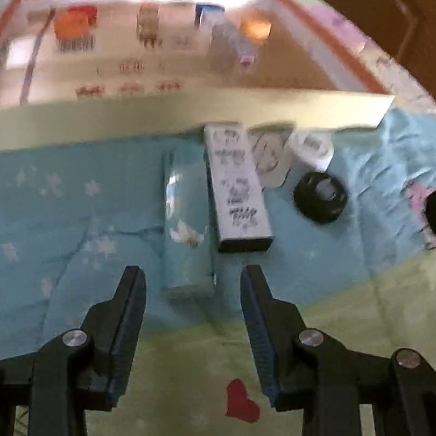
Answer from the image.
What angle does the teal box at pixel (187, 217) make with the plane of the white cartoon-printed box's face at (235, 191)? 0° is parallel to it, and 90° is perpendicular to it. 5 degrees.
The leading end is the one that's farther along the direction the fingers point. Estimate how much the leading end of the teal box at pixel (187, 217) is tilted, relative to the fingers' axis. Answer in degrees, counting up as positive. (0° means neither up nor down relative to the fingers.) 32
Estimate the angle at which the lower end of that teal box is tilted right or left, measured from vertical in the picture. 1 degree right.
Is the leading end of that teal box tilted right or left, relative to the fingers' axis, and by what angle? 2 degrees left.
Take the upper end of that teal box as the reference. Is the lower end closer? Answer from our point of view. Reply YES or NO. YES
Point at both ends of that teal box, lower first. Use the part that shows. (189, 299) and (185, 136)
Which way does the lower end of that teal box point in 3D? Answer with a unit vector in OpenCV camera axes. (0.08, 0.79, -0.61)
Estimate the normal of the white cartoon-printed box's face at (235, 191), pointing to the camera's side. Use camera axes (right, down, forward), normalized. (0.15, -0.54, -0.83)
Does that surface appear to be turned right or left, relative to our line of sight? Right.
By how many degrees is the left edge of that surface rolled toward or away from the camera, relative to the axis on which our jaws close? 5 degrees toward the camera.
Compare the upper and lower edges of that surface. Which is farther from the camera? The upper edge.
